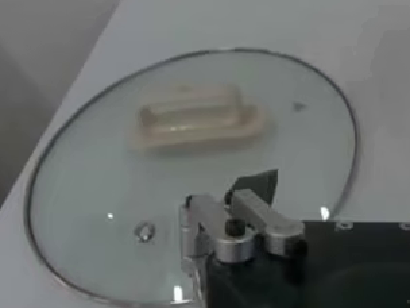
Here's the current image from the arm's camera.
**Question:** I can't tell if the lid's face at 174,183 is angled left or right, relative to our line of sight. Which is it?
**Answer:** left

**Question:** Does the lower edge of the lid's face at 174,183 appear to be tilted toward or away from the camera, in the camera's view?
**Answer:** toward the camera

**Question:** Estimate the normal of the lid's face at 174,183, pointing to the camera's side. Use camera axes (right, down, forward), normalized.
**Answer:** [-0.21, -0.65, -0.74]

